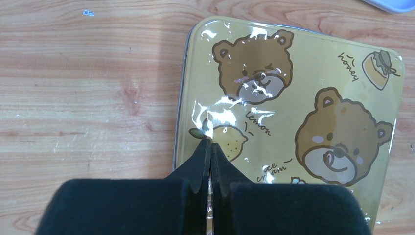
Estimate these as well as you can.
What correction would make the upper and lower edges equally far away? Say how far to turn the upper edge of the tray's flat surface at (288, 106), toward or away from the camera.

turn it 2 degrees away from the camera

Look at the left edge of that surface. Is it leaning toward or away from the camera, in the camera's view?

toward the camera

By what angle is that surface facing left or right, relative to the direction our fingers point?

13 degrees right

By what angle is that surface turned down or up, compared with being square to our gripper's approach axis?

45 degrees up

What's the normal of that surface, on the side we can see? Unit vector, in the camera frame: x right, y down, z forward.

[0.14, 0.08, -0.99]

